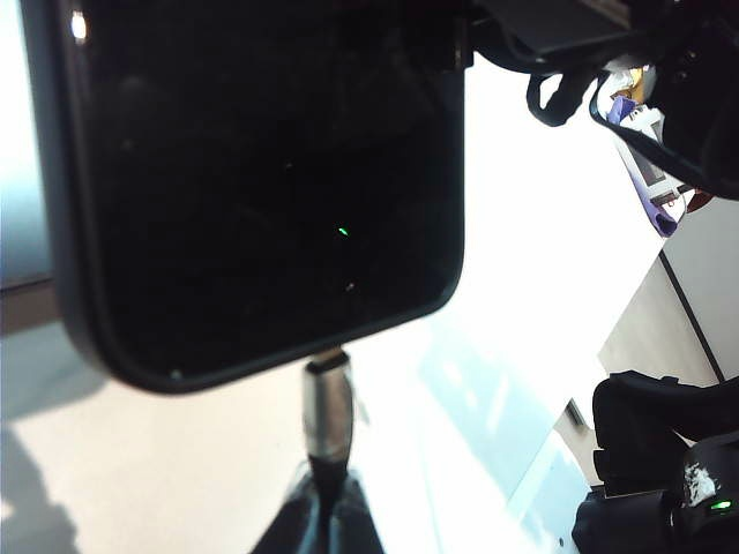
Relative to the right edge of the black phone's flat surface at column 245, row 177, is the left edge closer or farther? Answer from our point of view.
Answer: Closer.
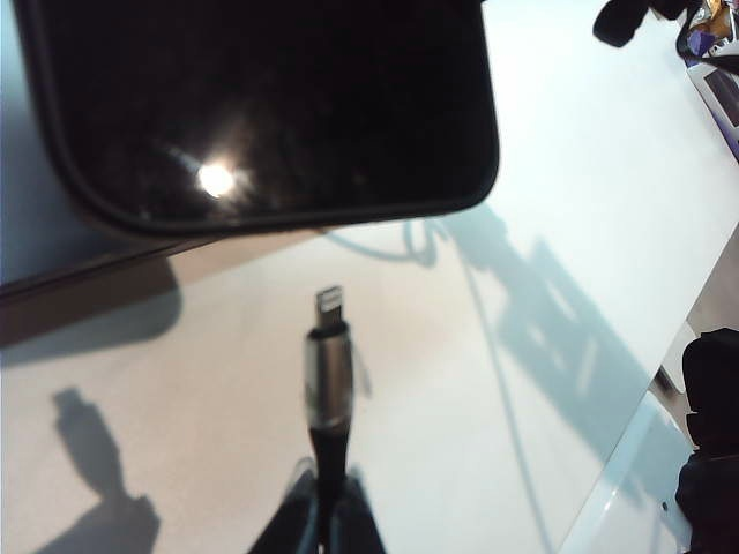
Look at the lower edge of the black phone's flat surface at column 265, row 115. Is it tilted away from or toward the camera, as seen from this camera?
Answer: Toward.
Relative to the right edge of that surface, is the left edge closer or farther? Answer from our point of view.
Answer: Closer.
